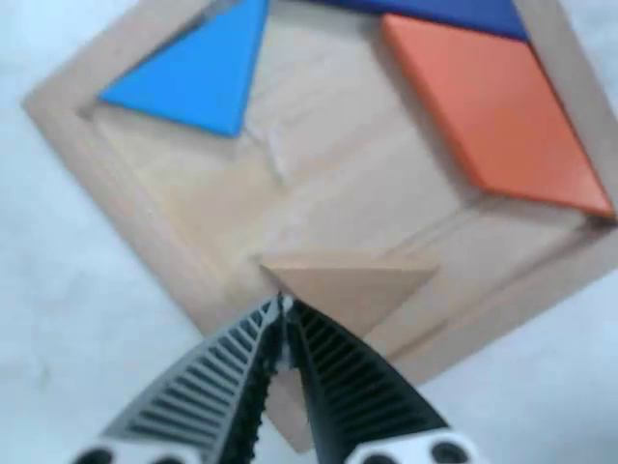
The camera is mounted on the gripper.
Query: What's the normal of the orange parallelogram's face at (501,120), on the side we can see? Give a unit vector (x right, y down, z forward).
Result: x=0.03, y=0.31, z=-0.95
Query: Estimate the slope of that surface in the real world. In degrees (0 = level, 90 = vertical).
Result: 1°
